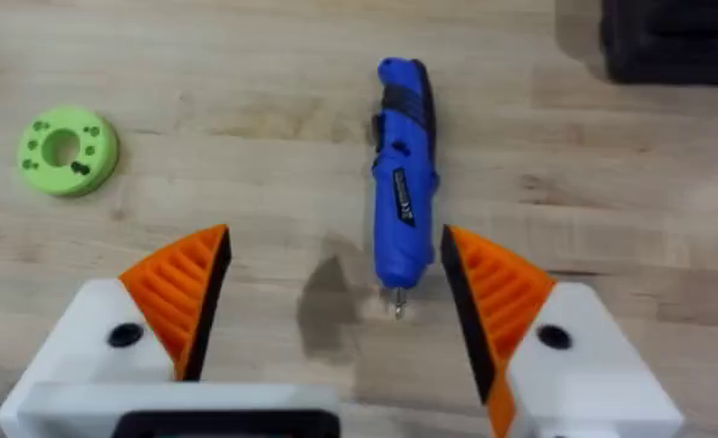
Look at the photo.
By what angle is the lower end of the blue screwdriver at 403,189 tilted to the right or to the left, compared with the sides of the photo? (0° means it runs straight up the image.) To the left by 3 deg.
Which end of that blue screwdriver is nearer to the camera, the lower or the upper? The lower end.
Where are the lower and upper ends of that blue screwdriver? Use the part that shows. 396,317 and 409,57
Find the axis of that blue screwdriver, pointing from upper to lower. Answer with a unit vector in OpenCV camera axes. (-0.07, 0.97, -0.23)
